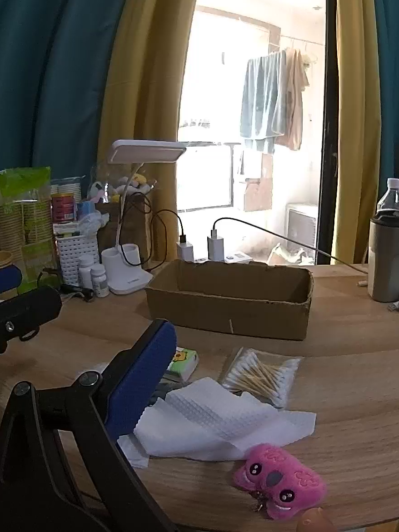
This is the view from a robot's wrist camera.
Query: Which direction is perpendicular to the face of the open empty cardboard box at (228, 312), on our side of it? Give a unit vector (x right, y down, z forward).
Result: [-0.37, 0.49, -0.79]
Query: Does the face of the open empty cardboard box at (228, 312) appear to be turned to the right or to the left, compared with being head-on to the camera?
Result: left
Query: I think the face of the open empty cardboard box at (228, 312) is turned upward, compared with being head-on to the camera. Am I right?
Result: no
